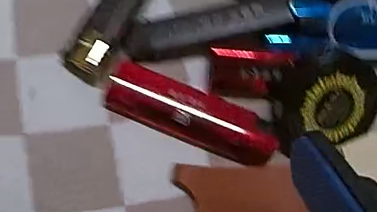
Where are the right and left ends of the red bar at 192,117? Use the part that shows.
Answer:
276,154 and 108,78
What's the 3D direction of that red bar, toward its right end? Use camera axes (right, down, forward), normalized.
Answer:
x=0.91, y=0.42, z=0.02
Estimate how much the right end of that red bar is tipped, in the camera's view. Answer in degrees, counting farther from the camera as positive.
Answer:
3
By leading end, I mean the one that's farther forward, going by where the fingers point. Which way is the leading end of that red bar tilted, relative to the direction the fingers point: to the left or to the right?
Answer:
to the left
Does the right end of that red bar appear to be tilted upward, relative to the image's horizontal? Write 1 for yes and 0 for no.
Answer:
0
